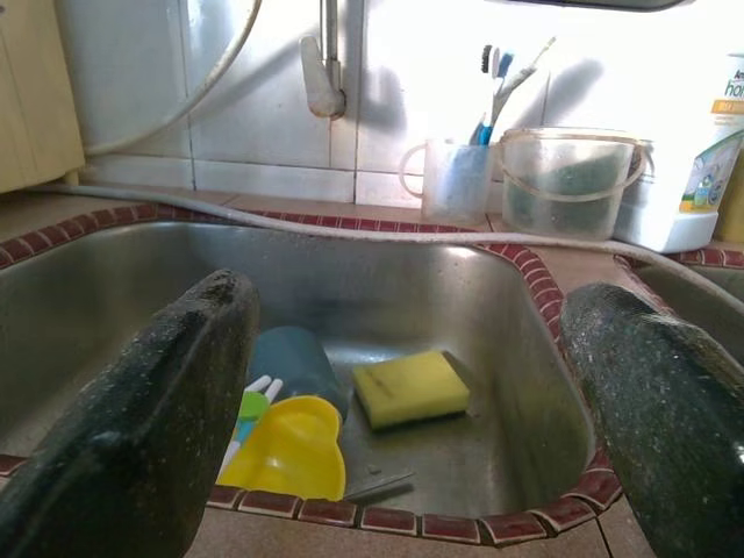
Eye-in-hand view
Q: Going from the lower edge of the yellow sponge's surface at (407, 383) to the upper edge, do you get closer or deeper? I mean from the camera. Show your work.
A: Normal (right, down, forward): [-0.02, -0.84, -0.54]
Result: deeper
